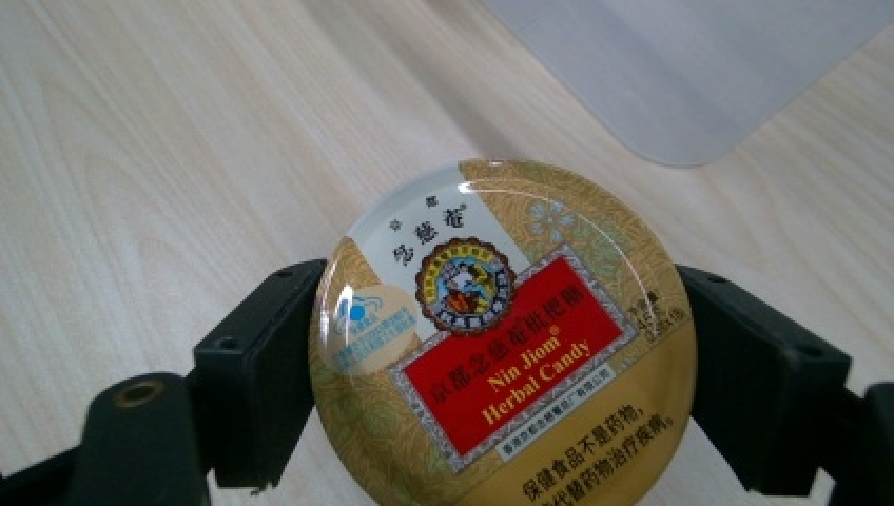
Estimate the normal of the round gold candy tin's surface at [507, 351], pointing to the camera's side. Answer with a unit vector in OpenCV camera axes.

(0.00, -0.24, -0.97)

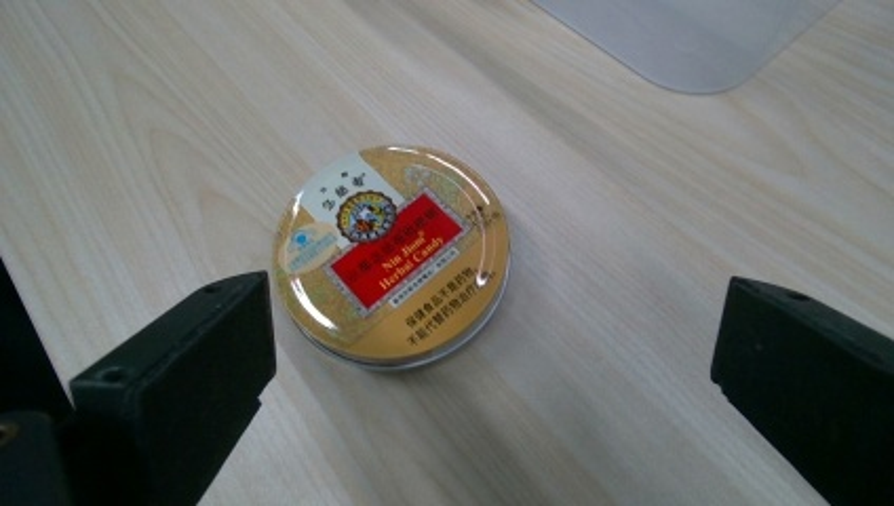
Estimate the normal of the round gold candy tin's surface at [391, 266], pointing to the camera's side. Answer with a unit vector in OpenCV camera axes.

(-0.04, -0.43, -0.90)

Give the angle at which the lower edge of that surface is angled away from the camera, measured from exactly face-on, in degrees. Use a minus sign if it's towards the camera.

-24

